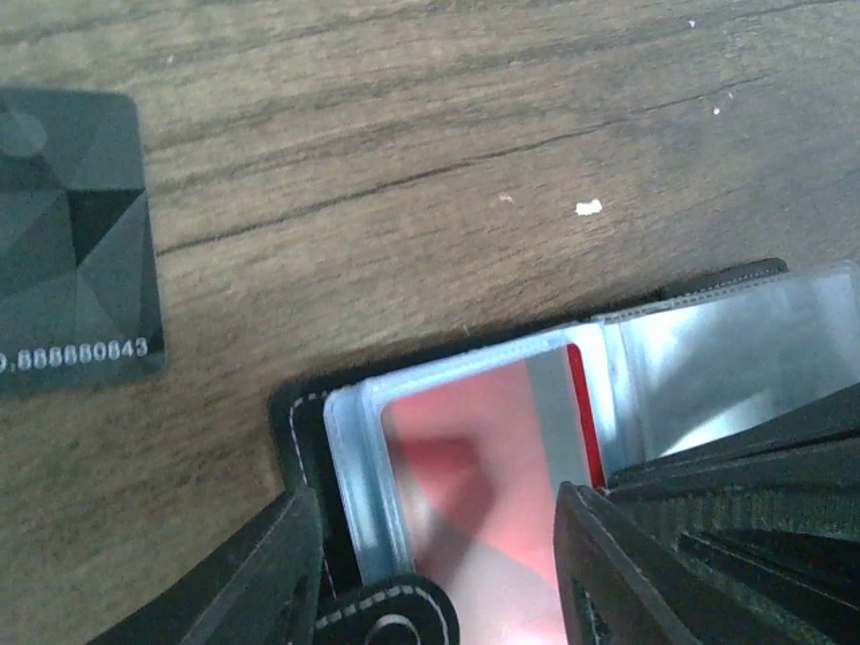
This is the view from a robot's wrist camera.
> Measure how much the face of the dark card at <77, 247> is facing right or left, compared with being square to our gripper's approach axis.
26 deg right
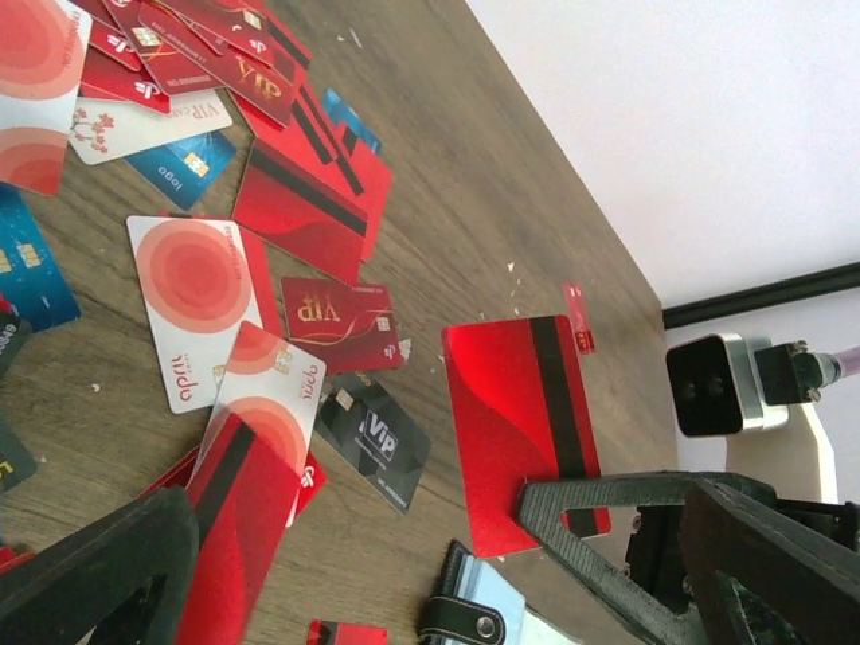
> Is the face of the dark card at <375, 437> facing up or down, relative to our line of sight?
up
